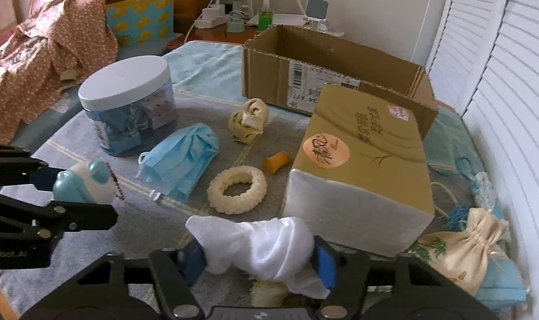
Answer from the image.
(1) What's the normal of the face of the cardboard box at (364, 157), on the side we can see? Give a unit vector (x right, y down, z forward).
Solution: [0.07, -0.71, -0.70]
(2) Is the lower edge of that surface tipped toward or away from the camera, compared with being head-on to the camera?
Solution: Toward the camera
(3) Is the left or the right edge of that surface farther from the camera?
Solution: The right edge
